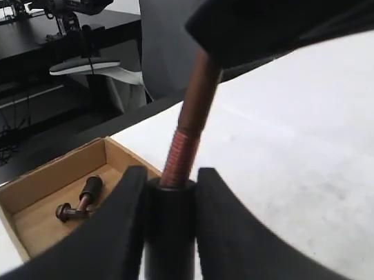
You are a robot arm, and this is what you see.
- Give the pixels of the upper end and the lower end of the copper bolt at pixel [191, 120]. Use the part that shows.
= [212, 52] and [171, 189]
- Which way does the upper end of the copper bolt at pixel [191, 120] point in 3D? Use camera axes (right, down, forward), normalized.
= [0.27, -0.85, -0.45]
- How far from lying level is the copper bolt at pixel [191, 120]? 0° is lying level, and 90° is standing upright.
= 67 degrees
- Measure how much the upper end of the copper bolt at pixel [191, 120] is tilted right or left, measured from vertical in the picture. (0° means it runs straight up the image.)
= 17 degrees right
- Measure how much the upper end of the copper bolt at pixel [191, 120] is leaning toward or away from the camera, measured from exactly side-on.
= 24 degrees toward
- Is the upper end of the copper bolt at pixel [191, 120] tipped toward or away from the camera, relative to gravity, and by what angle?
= 3 degrees away
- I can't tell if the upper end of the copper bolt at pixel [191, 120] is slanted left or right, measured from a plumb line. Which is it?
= Right
